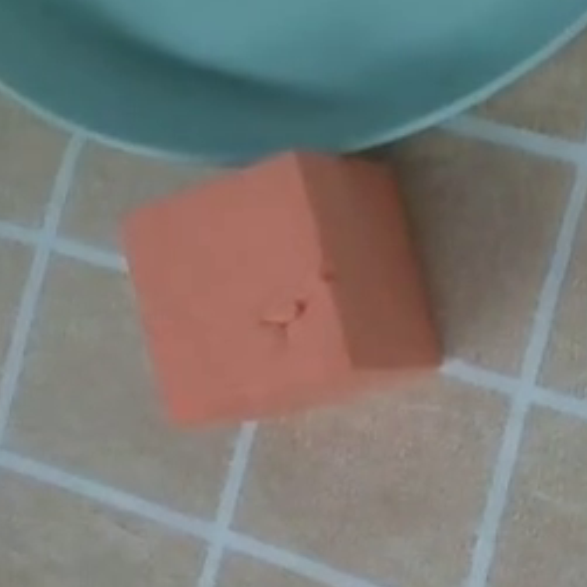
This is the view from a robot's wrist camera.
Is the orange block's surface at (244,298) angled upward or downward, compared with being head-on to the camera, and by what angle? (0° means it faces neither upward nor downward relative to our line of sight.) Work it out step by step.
Normal (right, down, forward): [-0.46, 0.01, -0.89]
Result: Down by 1°.
